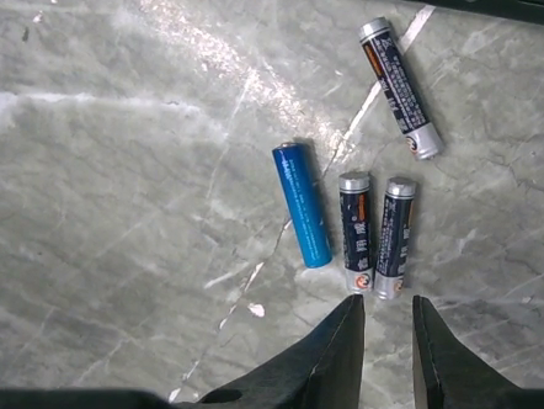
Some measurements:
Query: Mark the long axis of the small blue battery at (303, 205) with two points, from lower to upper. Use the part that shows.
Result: (319, 266) and (287, 142)
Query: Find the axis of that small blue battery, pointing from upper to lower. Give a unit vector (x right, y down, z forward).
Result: [0.25, 0.95, 0.19]
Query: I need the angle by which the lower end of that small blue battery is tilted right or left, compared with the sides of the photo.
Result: Right by 15°.
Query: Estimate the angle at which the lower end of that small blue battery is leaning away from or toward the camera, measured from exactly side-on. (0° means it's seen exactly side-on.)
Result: Away by 12°.
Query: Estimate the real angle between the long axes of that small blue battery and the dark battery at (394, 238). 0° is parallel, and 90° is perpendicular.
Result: 19°.
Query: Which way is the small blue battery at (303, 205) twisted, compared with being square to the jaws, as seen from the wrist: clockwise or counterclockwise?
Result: Counterclockwise.
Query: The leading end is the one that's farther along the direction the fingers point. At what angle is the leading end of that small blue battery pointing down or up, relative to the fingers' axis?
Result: Up by 59°.
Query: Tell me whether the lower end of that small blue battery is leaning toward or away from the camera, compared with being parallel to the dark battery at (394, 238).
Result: Toward.
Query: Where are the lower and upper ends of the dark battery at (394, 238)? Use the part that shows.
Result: (386, 299) and (402, 177)
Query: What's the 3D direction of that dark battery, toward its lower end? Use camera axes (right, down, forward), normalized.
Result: [-0.01, 0.92, 0.40]
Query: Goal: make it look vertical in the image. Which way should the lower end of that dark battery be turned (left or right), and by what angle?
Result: Turn it right by 7°.
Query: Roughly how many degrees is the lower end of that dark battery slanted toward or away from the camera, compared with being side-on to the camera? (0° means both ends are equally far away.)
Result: Away by 27°.
